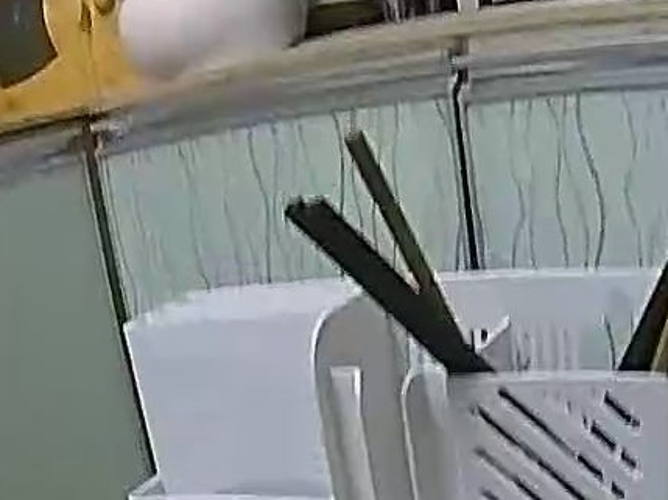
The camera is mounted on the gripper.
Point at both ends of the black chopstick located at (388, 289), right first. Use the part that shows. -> (480, 381) and (294, 198)
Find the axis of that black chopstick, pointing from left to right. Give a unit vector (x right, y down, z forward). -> [0.68, 0.66, 0.32]
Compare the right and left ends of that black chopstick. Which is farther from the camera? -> Right
